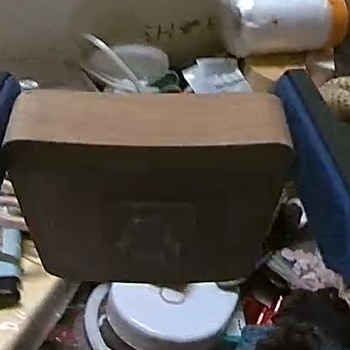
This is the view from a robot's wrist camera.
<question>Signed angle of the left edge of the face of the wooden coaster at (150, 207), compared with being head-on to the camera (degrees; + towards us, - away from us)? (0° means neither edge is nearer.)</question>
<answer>0</answer>
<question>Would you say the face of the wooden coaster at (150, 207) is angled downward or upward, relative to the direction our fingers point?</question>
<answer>Down</answer>
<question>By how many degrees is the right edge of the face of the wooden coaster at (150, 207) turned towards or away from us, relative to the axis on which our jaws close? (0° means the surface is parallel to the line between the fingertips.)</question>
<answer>1 deg towards</answer>
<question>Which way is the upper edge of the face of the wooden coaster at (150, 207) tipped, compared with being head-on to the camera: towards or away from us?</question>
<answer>Towards</answer>
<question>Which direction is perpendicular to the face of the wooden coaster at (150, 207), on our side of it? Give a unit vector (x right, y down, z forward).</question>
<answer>x=0.04, y=0.77, z=-0.64</answer>
